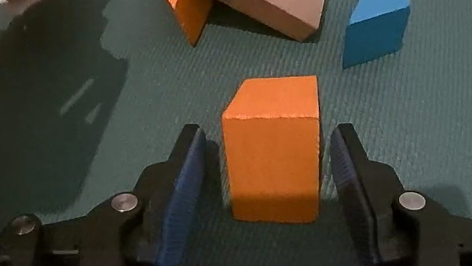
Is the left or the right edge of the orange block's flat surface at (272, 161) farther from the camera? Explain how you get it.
Normal (right, down, forward): [-0.23, 0.37, -0.90]
Result: the left edge
